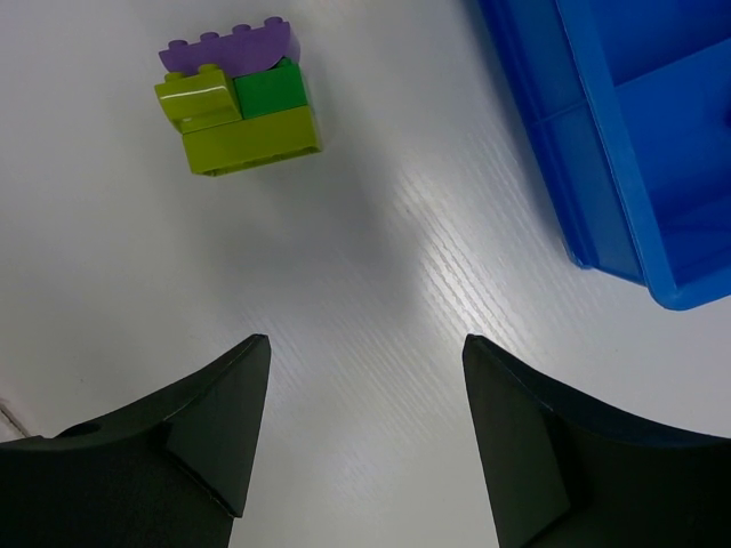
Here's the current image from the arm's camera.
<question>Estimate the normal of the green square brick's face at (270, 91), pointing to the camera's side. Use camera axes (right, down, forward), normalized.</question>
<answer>(0.02, 0.16, -0.99)</answer>
